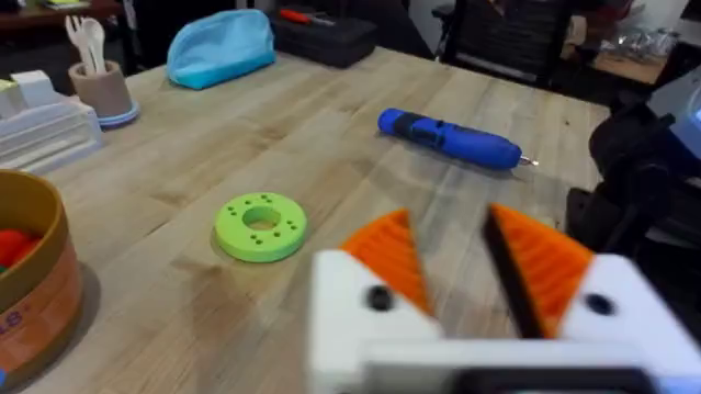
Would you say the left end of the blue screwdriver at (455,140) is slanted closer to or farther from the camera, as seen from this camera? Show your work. Ends: left (379,117); right (537,165)
Axis, right to left (right, down, forward): (-0.88, -0.35, 0.33)
Result: Farther from the camera
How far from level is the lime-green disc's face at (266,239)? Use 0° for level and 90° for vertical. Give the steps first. Normal (right, down, forward): (0.11, -0.77, -0.63)
Up: (0.12, -0.79, -0.60)
Result: 2°
